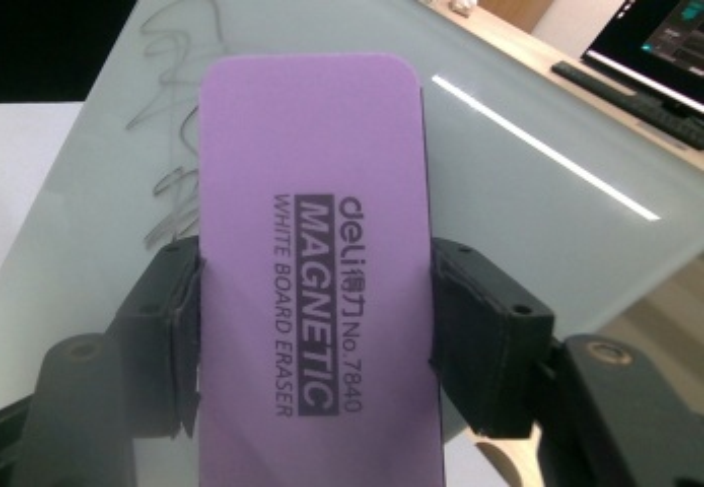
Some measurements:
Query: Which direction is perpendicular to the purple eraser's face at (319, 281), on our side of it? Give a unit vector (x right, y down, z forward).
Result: (0.11, -0.07, -0.99)
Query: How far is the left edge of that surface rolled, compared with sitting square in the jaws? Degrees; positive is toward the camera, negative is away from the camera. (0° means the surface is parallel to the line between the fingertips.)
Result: -4
